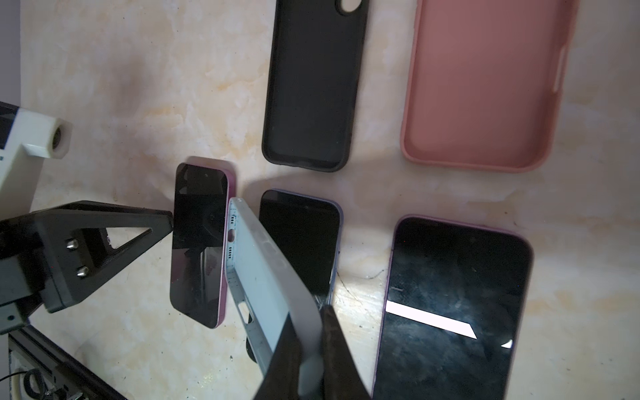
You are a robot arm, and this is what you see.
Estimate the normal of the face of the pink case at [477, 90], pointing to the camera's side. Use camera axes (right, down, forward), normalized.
(-0.36, 0.07, -0.93)
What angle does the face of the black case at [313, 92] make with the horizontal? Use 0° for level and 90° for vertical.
0°
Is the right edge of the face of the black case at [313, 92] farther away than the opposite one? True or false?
False
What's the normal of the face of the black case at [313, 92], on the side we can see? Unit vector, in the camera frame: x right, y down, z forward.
(-0.36, 0.07, -0.93)
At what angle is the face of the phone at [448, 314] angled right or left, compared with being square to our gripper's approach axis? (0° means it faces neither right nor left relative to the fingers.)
27° left
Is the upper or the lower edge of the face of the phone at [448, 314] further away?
Lower
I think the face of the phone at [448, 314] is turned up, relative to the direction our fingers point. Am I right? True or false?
True
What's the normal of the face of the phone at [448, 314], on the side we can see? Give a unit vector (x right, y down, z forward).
(-0.38, 0.08, -0.92)
